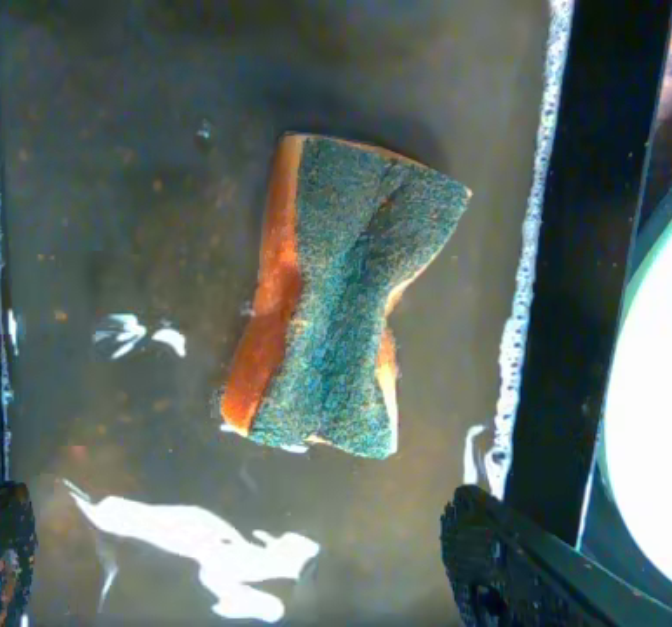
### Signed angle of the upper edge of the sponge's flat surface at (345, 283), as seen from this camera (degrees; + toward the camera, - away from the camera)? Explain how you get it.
Normal (right, down, forward): x=0.26, y=0.17, z=-0.95
Result: 7

